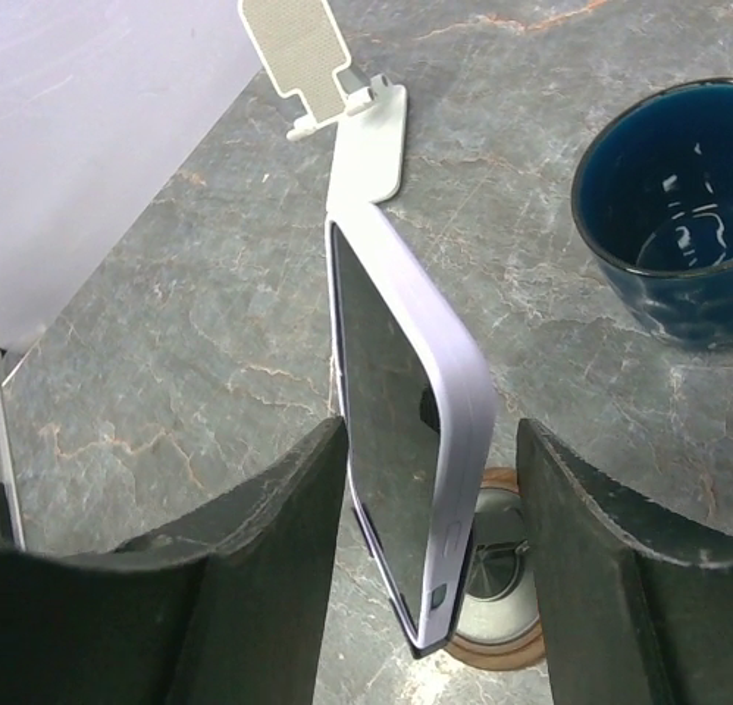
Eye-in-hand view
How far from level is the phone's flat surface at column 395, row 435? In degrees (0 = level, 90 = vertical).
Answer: 53 degrees
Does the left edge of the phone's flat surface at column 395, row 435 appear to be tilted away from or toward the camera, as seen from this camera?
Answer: away
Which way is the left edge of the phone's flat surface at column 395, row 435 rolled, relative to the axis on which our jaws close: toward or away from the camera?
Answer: away
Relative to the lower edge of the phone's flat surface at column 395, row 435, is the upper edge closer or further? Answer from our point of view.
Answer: closer
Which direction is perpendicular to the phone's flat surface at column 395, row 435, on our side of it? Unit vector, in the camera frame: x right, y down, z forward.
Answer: x=-0.94, y=0.27, z=-0.22
